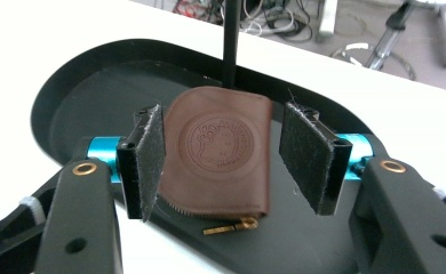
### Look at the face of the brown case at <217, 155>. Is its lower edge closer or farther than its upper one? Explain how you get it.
Normal (right, down, forward): [0.03, -0.52, -0.85]
Result: closer

